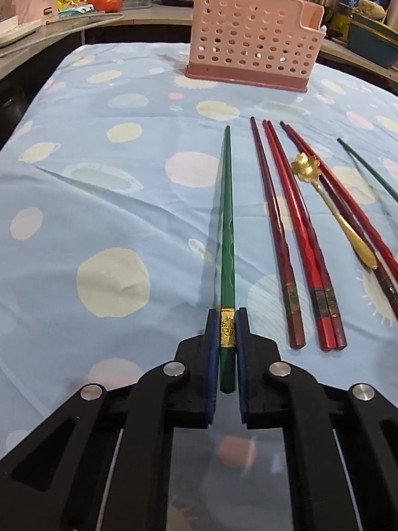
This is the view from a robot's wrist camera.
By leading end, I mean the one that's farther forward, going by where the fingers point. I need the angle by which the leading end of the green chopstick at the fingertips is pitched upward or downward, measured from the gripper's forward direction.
Up by 33°.
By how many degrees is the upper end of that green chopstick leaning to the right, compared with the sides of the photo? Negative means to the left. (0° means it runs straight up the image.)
0
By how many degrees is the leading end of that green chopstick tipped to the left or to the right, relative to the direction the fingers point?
0°.
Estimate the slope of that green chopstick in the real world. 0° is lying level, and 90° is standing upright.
8°.
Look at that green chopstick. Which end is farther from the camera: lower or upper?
Upper.
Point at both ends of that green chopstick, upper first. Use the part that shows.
(227, 125) and (228, 393)
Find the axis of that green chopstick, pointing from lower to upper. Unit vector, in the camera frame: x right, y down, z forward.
(0.06, -0.79, 0.61)
